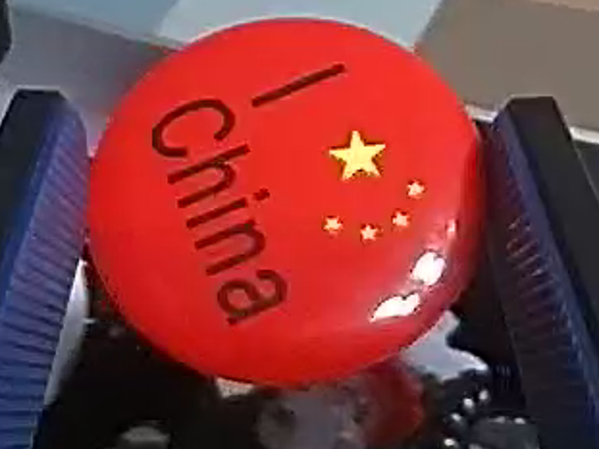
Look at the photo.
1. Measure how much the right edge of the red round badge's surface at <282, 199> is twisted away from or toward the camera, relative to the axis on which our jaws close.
6 degrees toward
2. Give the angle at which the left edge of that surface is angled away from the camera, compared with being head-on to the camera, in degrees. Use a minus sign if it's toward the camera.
7
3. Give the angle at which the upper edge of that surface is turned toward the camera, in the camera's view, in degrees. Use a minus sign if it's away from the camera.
-25
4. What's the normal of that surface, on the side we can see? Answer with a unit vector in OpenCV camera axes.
[-0.09, -0.40, -0.91]
